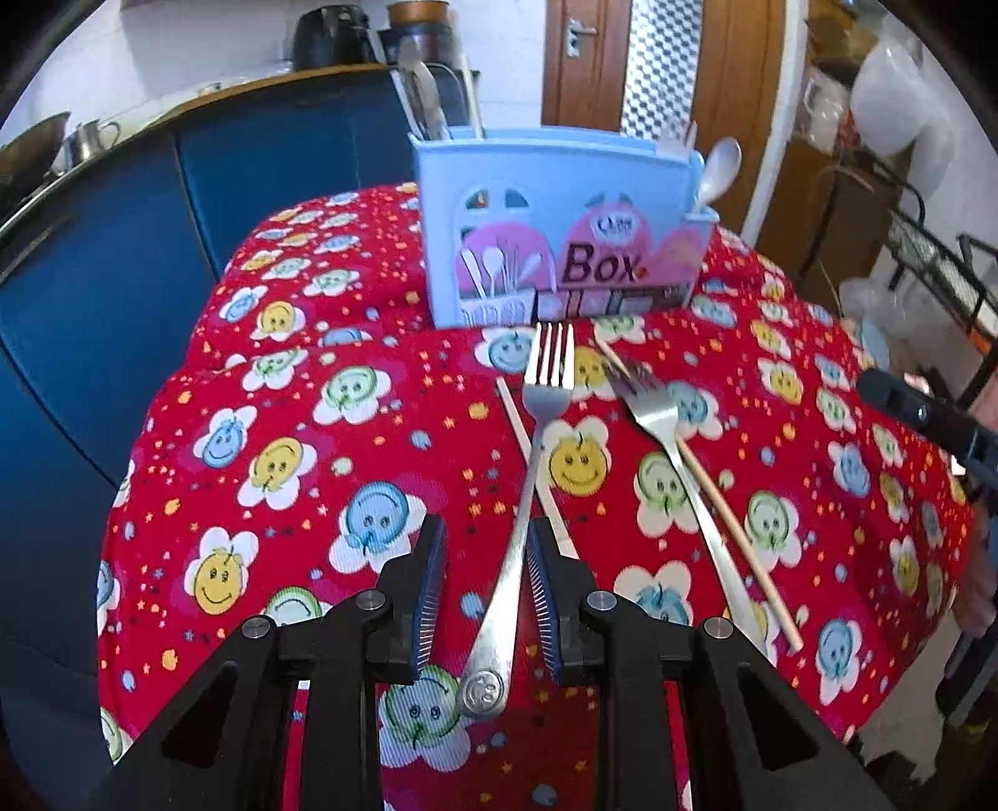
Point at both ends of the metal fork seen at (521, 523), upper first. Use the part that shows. (557, 322) and (475, 719)
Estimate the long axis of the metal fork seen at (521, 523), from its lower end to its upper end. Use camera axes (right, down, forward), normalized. x=0.21, y=-0.73, z=0.65
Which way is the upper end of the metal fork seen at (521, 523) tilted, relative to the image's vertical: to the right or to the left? To the right.
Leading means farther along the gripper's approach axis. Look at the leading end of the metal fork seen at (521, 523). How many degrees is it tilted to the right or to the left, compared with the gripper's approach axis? 16 degrees to the right.
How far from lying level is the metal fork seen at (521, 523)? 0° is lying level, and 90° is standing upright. 0 degrees.
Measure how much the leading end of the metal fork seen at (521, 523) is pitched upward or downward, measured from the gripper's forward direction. 36 degrees upward.
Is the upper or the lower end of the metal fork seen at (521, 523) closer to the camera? The lower end.
